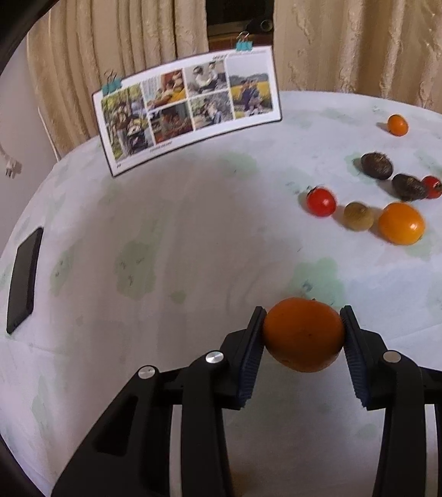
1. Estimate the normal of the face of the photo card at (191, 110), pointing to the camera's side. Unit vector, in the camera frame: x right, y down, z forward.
[0.23, 0.47, -0.85]
